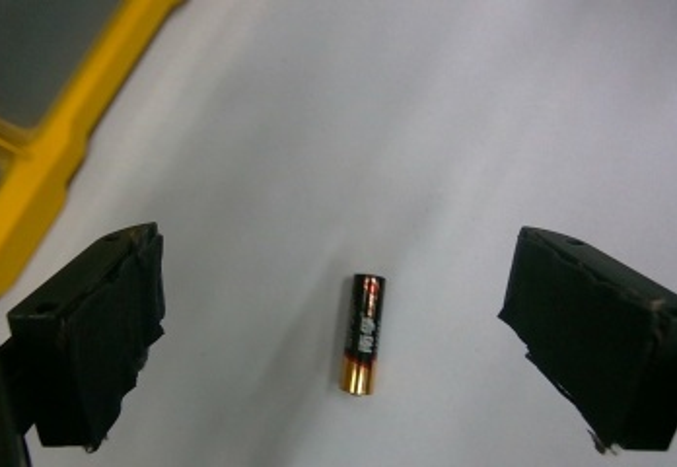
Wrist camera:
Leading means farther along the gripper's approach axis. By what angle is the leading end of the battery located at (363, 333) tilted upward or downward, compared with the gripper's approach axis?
66° upward
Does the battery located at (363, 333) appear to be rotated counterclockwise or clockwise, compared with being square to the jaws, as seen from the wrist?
Clockwise
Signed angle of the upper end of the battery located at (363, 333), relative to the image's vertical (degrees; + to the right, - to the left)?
7
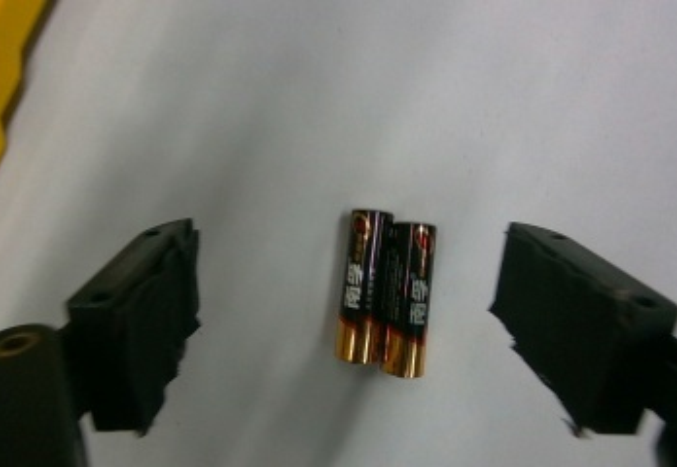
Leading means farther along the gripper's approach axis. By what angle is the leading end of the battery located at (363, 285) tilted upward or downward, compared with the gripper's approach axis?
72° upward
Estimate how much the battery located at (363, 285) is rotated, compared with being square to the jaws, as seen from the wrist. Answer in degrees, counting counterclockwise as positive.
-5
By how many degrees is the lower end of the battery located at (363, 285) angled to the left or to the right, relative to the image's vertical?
5° to the left
